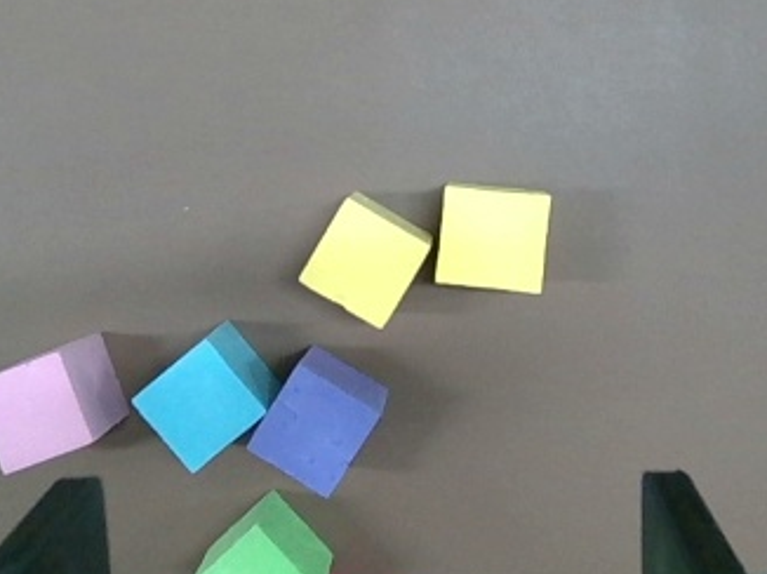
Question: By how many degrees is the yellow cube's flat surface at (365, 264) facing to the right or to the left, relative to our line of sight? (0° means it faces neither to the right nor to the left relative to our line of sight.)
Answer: 8 degrees to the left.

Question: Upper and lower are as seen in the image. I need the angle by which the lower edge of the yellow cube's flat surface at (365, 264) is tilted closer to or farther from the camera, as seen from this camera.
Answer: 7 degrees farther from the camera.

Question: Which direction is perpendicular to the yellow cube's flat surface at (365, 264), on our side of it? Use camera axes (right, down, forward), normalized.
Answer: (-0.12, 0.15, -0.98)

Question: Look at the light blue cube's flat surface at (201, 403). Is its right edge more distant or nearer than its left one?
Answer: Nearer.

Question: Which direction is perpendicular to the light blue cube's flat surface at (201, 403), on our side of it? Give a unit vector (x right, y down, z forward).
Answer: (-0.09, 0.15, -0.98)

